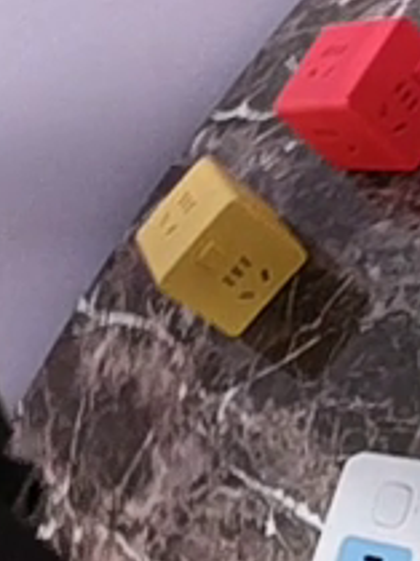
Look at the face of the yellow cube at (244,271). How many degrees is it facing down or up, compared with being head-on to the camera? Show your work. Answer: Normal (right, down, forward): (0.25, 0.42, -0.87)
Result: down by 26 deg
